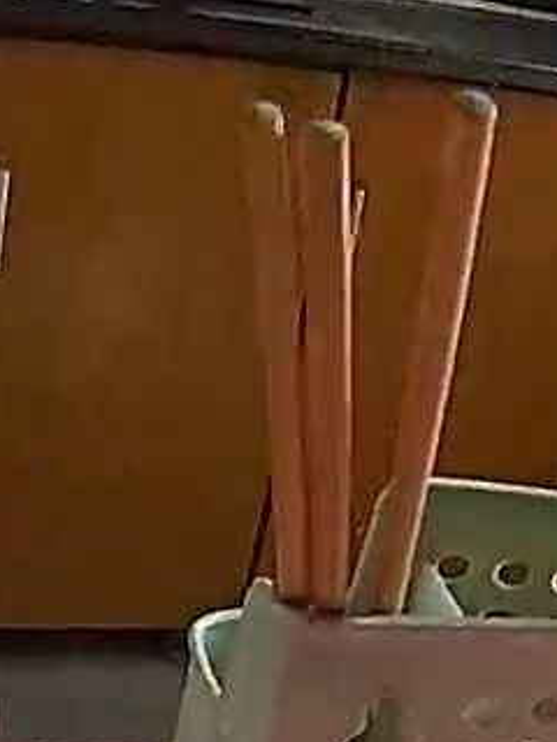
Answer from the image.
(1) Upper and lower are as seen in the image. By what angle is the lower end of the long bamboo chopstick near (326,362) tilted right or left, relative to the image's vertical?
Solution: 2 degrees right
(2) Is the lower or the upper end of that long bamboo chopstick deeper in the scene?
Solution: Lower
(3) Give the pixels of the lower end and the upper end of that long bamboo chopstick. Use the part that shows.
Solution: (328,606) and (315,119)
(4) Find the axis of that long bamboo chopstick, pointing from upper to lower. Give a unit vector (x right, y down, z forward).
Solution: (0.04, 0.71, 0.70)
